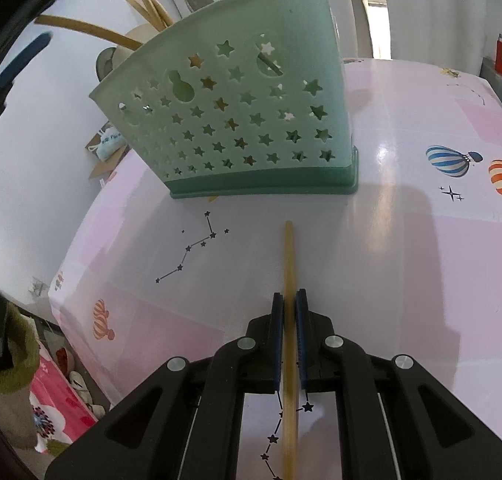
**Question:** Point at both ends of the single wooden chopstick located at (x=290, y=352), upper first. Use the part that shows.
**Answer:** (x=288, y=220) and (x=291, y=479)

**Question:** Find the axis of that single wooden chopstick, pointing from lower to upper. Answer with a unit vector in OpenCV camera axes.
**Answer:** x=0.07, y=-0.85, z=0.51

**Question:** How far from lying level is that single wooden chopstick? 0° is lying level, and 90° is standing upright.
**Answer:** 0°.

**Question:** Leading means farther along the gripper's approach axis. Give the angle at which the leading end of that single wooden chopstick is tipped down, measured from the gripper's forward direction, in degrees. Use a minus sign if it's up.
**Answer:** -45

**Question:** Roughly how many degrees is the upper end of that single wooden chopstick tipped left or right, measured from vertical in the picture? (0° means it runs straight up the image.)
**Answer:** 1° left.

